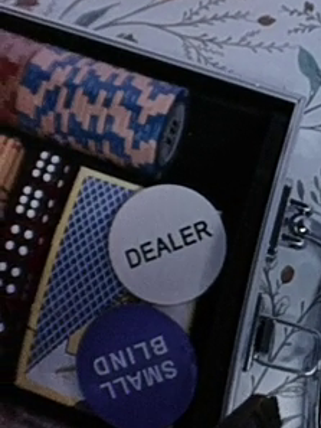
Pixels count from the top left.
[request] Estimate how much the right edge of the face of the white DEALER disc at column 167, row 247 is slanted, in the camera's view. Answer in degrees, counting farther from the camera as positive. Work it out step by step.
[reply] Normal (right, down, forward): x=-0.13, y=-0.33, z=-0.94
Result: -7
